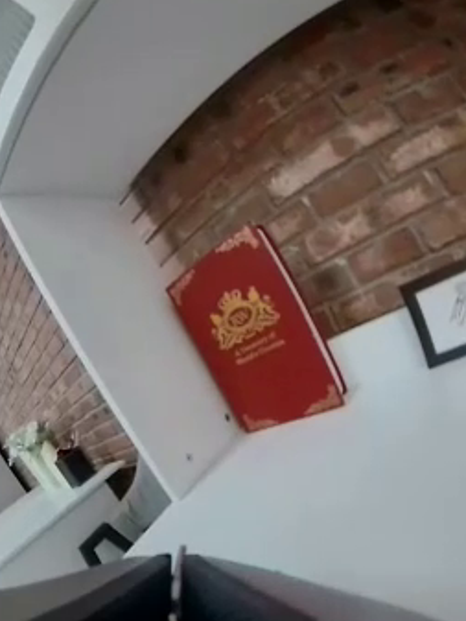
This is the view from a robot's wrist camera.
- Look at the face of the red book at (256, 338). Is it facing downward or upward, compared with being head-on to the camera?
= downward
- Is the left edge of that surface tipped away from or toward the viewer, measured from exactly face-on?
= away from the viewer
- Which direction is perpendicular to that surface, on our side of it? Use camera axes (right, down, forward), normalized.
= [-0.42, 0.15, -0.89]
